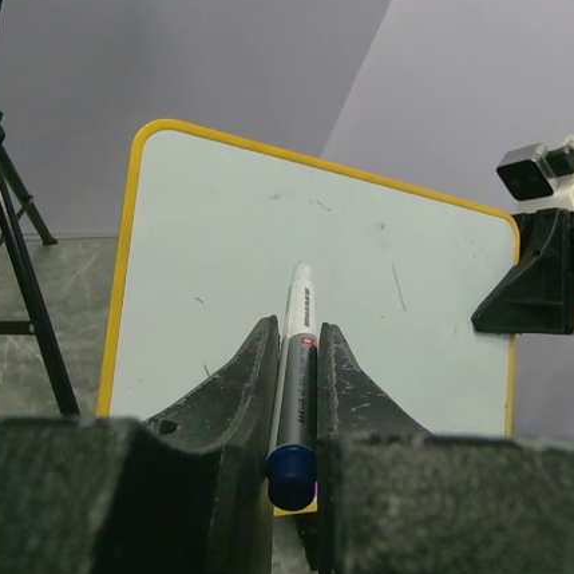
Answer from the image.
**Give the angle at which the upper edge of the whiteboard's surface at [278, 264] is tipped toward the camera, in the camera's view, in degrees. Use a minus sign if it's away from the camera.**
-4

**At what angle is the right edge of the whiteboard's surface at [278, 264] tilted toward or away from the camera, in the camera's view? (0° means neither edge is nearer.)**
Away from the camera by 28°.

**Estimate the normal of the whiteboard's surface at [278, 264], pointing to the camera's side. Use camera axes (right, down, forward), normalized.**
x=0.48, y=-0.02, z=-0.88

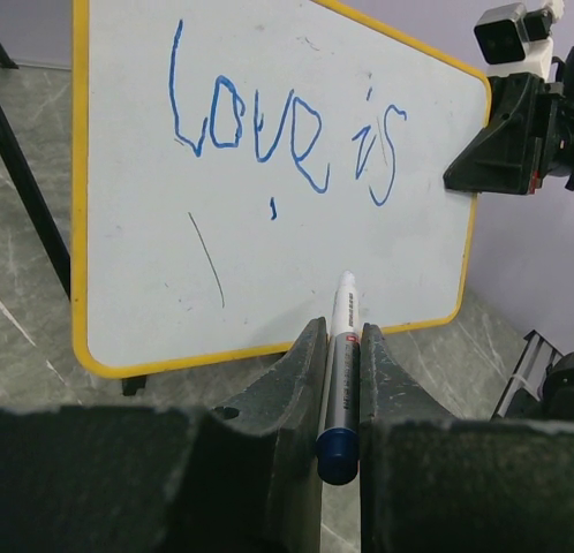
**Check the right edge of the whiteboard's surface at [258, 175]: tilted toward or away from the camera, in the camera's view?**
Away from the camera.

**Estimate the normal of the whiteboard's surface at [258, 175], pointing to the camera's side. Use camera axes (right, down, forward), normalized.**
x=0.53, y=0.17, z=-0.83

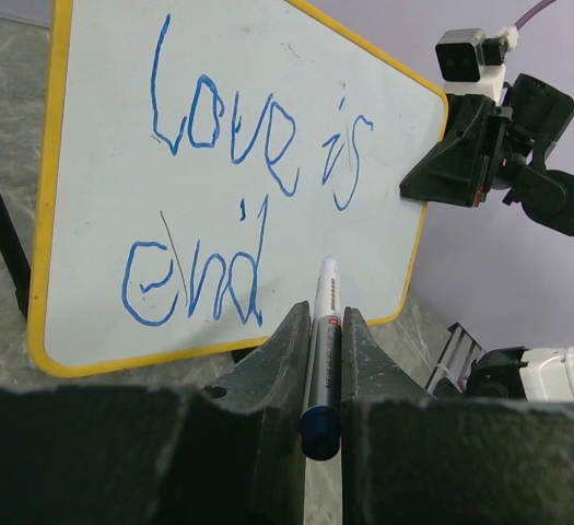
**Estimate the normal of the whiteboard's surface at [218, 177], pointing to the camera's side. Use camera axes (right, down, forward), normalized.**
x=0.64, y=0.25, z=-0.73

